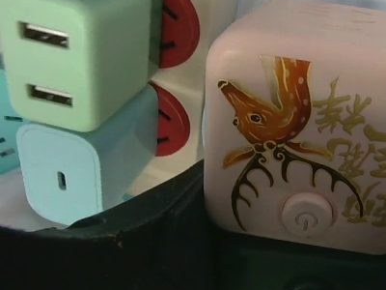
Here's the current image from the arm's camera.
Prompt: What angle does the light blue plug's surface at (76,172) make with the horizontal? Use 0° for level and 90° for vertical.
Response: 3°

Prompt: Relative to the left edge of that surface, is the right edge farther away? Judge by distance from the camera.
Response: nope

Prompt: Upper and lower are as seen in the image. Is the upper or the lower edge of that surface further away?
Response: the lower edge

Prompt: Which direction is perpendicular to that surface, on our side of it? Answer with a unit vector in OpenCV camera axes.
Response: (-0.34, 0.56, -0.76)

